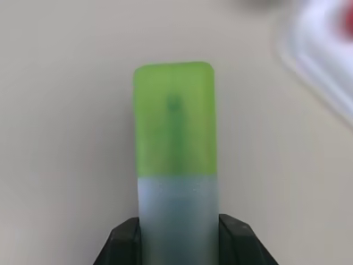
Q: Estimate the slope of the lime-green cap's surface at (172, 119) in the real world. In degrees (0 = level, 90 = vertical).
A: 5°.
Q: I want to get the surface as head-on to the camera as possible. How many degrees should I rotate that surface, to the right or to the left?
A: Turn it 3° right.
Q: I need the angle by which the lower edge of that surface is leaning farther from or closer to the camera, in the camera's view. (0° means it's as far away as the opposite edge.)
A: 12° closer.
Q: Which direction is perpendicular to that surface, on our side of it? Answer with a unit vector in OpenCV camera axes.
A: (-0.03, -0.18, -0.98)
